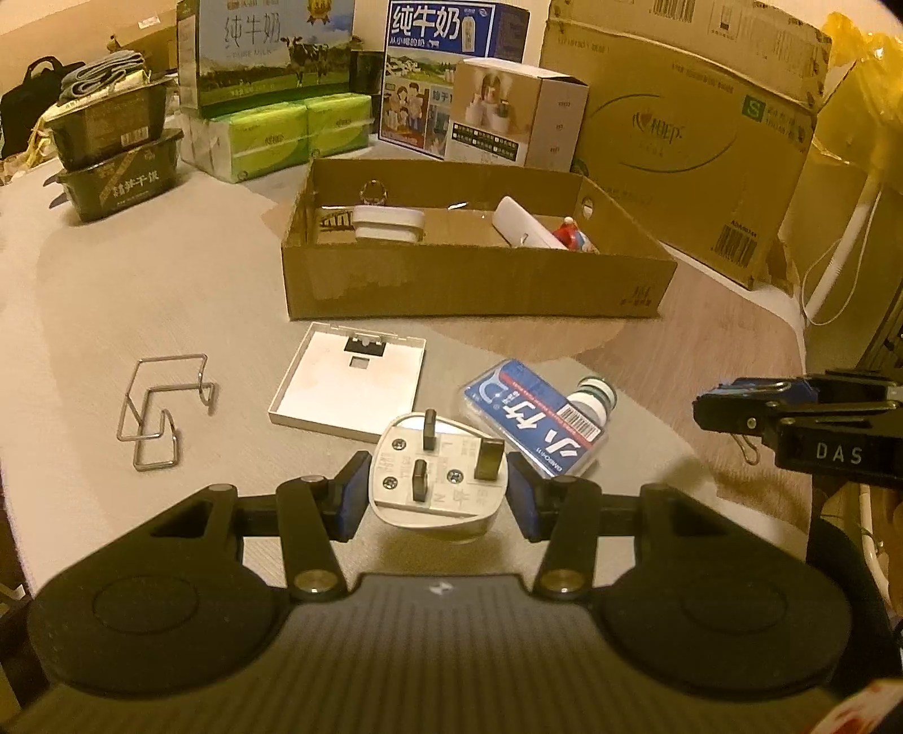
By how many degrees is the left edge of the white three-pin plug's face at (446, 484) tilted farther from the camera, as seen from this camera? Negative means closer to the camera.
-5
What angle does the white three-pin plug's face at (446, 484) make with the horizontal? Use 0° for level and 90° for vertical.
3°
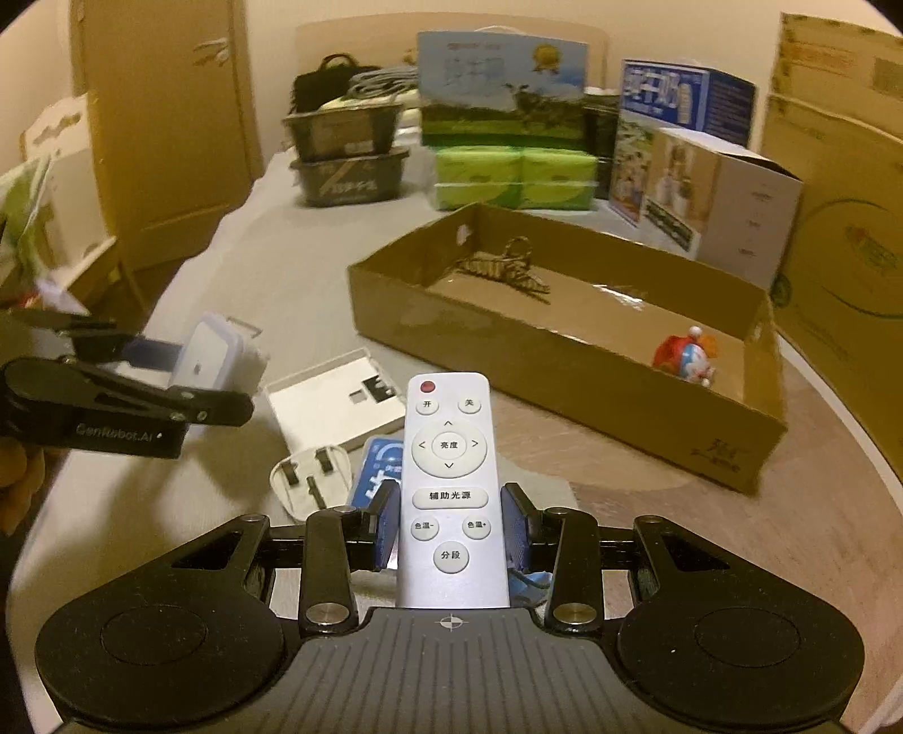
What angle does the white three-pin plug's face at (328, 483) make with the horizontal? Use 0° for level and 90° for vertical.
3°
